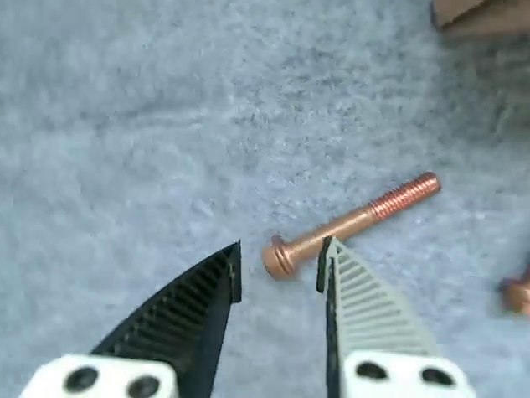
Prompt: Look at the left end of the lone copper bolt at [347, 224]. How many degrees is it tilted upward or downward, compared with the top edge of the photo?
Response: down by 27°

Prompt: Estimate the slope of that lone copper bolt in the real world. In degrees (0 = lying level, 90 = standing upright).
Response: 1°

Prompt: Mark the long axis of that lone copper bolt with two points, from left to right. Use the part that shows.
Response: [264, 265] and [438, 179]

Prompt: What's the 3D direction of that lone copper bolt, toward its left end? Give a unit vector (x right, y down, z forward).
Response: x=-0.86, y=0.47, z=0.18

